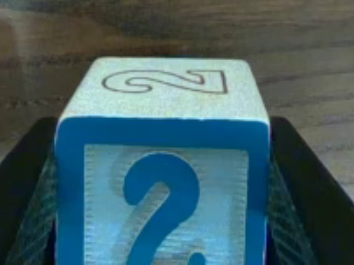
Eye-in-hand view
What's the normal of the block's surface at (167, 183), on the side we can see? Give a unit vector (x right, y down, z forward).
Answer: [0.02, 0.38, -0.93]
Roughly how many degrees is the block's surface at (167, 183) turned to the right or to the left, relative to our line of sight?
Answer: 0°
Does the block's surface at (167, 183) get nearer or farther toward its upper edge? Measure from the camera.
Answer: nearer
